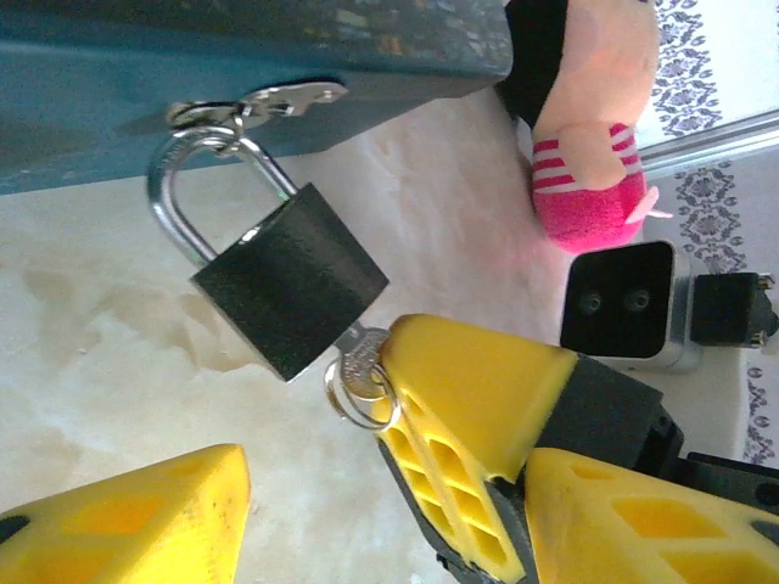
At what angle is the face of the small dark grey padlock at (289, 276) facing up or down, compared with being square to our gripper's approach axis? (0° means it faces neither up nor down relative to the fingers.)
23° up
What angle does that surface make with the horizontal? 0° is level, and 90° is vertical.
30°
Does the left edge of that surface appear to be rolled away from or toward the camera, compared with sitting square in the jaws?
toward the camera
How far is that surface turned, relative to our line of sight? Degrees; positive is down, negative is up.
0
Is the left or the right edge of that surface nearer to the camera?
the left edge
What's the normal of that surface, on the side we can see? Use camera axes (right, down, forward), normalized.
x=0.38, y=0.04, z=-0.92
